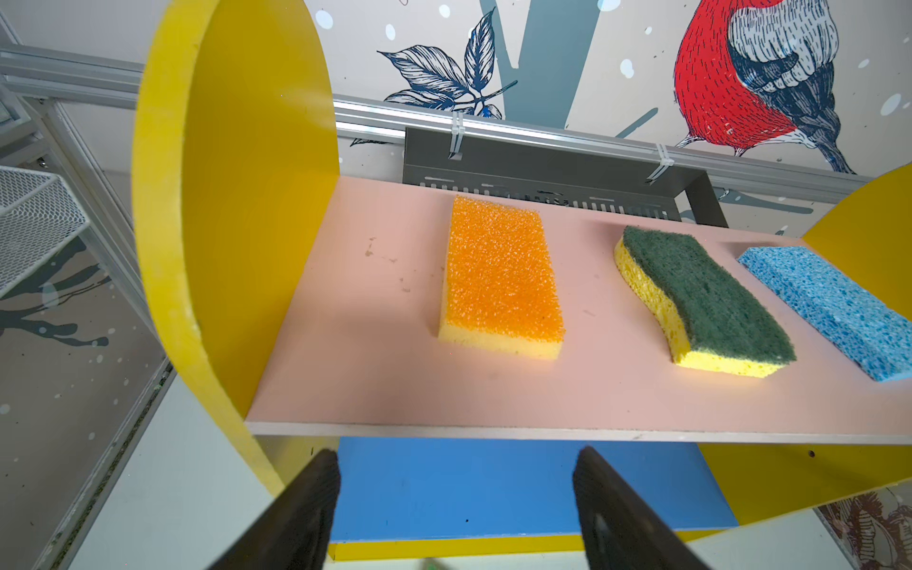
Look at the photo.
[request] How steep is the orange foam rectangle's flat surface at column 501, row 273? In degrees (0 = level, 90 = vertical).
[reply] 0 degrees
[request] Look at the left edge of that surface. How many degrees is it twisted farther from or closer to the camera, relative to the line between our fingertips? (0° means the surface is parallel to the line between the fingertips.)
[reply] 9 degrees closer
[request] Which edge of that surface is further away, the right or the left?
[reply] right
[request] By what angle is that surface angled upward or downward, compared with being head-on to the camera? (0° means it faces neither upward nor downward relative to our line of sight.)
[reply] 48 degrees up
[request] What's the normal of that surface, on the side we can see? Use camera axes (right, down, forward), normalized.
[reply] [0.17, -0.69, -0.70]
